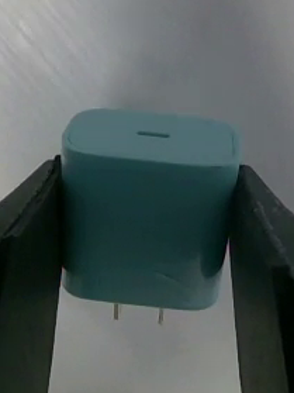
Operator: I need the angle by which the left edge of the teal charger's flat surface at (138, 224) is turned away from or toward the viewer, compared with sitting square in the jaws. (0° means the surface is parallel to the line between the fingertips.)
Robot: 0 degrees
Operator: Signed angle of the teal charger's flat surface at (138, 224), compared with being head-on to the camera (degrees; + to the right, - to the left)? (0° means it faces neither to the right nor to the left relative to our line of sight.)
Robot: -5
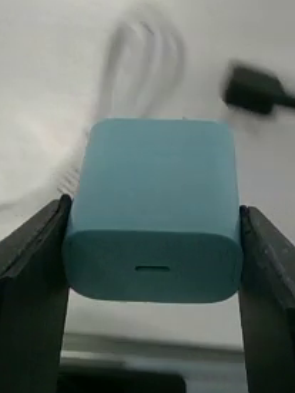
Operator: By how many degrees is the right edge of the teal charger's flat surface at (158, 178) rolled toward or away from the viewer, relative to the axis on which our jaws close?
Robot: 1 degree away from the viewer
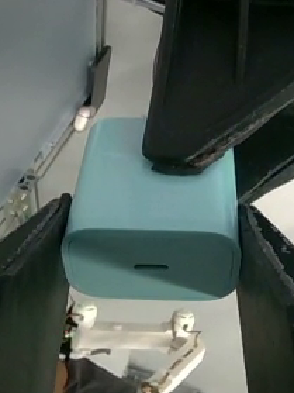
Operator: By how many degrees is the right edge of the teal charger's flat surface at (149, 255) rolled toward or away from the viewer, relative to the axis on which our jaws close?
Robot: 1 degree toward the viewer
